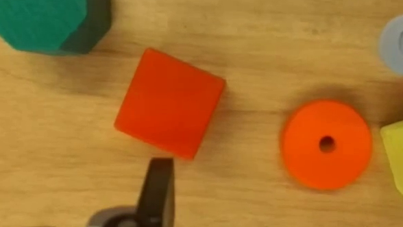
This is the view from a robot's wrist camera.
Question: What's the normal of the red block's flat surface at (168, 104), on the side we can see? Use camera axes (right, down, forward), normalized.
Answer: x=-0.05, y=0.09, z=-0.99

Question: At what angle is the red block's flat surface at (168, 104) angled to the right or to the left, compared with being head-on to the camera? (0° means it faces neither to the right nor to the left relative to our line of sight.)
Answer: To the left by 7°.

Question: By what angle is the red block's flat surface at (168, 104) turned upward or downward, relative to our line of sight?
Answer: Downward by 4°.

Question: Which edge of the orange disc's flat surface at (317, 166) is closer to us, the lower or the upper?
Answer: The upper edge.

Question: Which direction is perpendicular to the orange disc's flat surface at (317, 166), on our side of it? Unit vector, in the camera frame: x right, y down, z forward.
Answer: x=-0.03, y=0.09, z=-1.00

